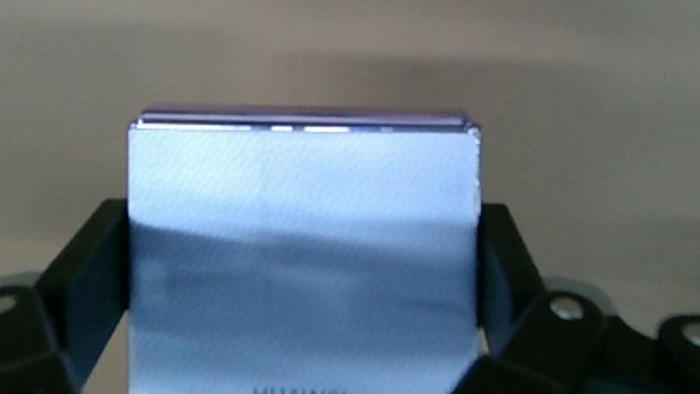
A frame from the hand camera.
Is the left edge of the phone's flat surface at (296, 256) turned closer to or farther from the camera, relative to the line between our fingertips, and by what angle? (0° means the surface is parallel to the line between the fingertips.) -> farther from the camera by 1°
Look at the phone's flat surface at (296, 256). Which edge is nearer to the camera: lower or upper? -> the upper edge
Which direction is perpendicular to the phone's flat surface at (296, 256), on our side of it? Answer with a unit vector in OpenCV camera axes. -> x=-0.01, y=0.27, z=-0.96
